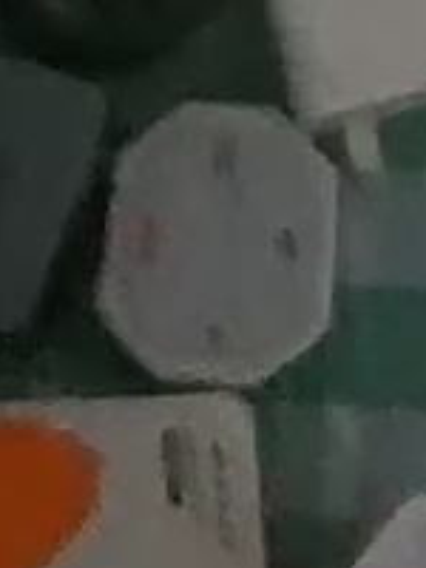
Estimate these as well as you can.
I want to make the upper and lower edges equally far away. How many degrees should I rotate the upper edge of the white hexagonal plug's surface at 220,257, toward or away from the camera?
Turn it toward the camera by 5 degrees
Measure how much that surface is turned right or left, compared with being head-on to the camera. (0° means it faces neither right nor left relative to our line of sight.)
Left by 1 degree
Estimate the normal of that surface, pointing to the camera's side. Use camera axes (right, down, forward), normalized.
x=-0.02, y=-0.08, z=-1.00
